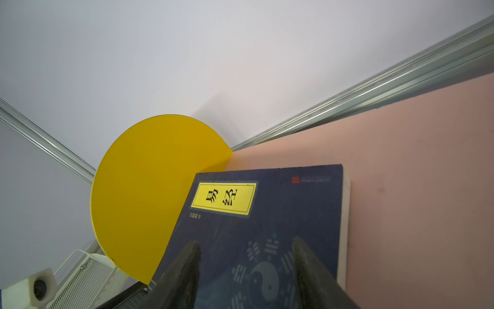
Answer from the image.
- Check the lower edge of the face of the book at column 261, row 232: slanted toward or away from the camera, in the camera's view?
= toward the camera
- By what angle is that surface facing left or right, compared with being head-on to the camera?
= left by 33°
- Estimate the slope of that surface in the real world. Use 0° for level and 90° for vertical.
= 13°
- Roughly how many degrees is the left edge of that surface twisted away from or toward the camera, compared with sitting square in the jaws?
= away from the camera by 37°
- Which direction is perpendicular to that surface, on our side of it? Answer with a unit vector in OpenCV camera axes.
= [-0.59, -0.53, -0.61]
